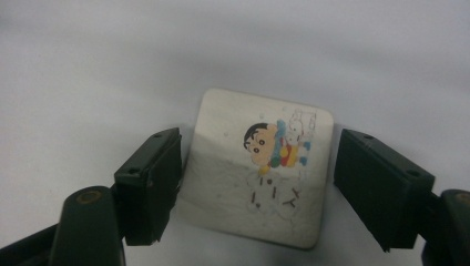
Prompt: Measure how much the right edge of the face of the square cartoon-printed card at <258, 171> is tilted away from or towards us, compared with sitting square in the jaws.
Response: Towards us by 2 degrees

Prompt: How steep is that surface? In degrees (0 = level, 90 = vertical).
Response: 1 degree

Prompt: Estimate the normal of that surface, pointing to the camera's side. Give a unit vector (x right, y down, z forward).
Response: x=-0.02, y=-0.14, z=-0.99

